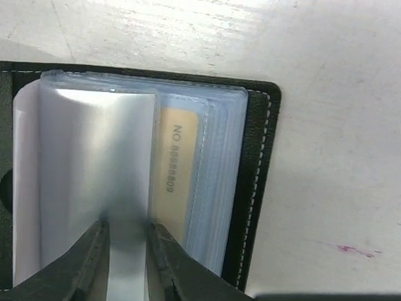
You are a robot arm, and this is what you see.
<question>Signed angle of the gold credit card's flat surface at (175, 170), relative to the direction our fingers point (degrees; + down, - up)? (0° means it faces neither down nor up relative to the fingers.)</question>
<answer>-32</answer>
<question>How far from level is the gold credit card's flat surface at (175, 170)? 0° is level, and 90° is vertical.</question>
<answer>8 degrees.</answer>
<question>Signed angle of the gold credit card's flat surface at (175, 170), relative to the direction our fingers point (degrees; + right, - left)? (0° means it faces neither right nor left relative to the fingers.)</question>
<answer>-11</answer>
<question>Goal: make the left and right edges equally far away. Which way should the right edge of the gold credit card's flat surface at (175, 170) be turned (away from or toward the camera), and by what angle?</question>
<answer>Turn it away from the camera by 3 degrees.</answer>
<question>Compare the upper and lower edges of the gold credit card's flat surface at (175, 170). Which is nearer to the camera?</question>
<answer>Upper.</answer>
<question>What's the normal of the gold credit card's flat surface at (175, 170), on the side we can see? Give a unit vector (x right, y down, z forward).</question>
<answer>(0.01, 0.23, -0.97)</answer>
